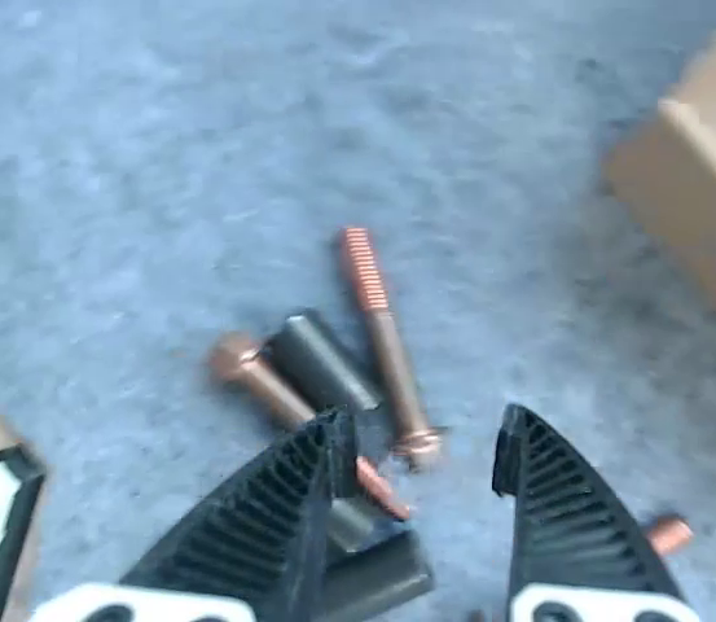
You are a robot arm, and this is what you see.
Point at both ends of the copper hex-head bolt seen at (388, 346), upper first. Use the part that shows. (349, 227) and (427, 468)
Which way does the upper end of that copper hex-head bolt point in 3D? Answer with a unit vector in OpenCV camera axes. [-0.31, -0.95, 0.05]
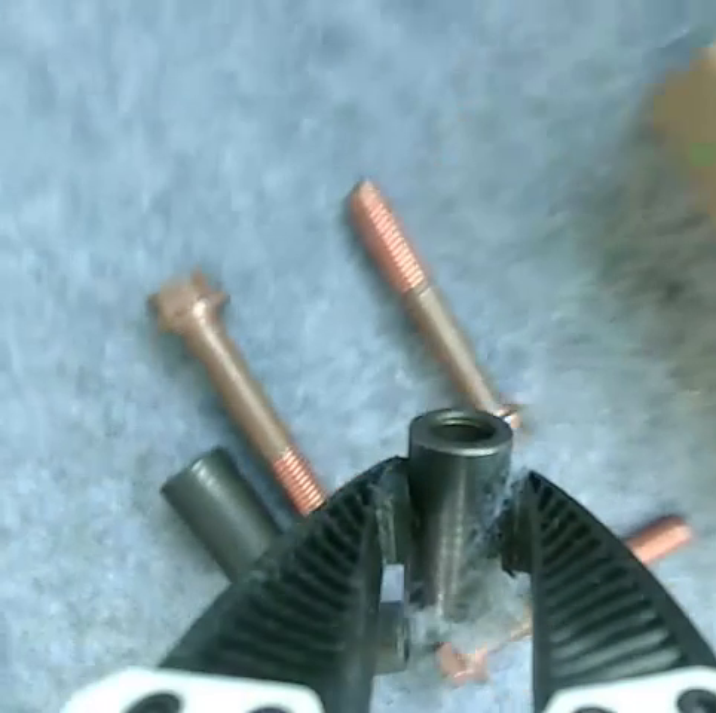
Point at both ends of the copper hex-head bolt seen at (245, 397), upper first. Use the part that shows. (172, 280) and (315, 509)
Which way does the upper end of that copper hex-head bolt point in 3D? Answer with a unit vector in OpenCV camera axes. [-0.49, -0.87, -0.12]
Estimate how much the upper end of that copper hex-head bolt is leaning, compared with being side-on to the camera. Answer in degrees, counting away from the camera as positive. -6
